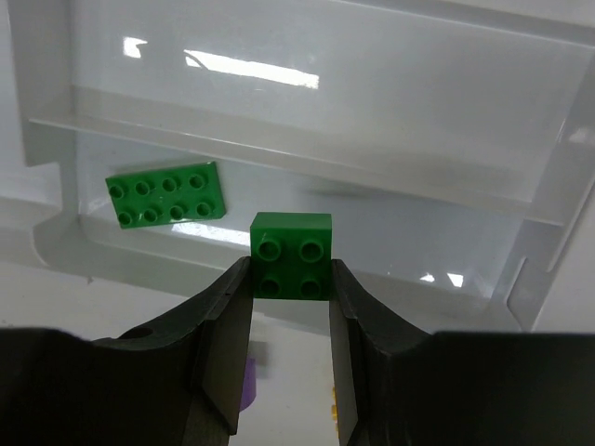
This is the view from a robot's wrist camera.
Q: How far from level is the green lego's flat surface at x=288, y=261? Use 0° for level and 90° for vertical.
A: 11 degrees
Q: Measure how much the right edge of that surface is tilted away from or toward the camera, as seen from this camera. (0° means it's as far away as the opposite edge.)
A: toward by 3 degrees
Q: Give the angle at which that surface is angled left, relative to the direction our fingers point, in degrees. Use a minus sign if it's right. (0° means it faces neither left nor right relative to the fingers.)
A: 0
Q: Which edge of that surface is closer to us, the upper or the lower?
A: upper
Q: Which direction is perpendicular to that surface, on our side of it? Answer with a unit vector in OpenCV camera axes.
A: (-0.03, 0.21, -0.98)
